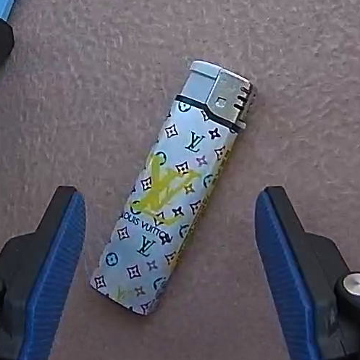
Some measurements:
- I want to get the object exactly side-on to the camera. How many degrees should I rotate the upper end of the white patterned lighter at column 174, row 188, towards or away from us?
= turn it away from us by 3°
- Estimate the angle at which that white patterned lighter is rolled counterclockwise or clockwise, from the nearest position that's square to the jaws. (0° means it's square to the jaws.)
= clockwise by 27°
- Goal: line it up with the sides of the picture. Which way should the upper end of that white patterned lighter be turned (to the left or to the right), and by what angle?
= turn it to the left by 26°
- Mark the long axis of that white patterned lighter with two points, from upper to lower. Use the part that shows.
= column 229, row 71 and column 117, row 304
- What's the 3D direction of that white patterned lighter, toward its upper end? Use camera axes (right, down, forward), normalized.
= [0.43, -0.90, -0.03]
